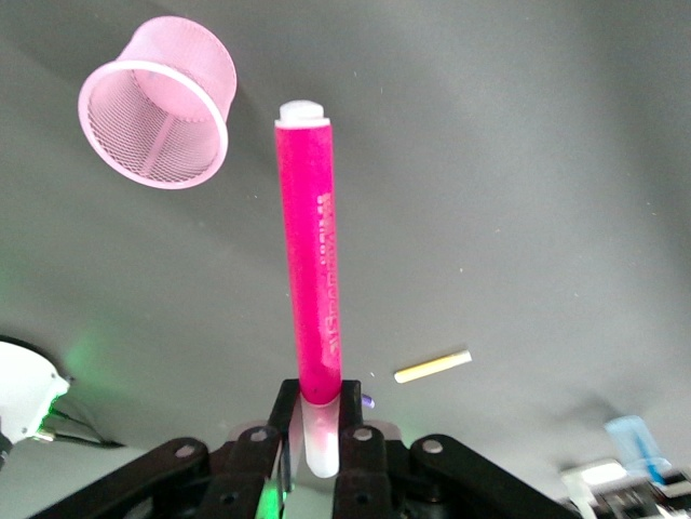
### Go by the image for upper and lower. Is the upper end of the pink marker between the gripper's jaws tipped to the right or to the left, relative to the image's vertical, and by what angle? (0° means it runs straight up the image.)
To the left by 4 degrees

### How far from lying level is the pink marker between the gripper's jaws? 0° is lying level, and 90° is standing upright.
19 degrees

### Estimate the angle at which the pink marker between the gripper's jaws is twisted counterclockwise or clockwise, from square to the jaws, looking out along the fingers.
0 degrees

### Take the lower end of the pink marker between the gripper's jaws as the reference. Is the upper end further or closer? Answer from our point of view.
Closer

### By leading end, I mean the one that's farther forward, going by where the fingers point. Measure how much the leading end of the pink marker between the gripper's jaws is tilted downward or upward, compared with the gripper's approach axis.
Downward by 69 degrees

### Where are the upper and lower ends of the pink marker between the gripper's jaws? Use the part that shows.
(301, 100) and (325, 476)

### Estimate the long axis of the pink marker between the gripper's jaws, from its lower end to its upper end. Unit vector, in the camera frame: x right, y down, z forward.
(-0.02, -0.90, -0.43)

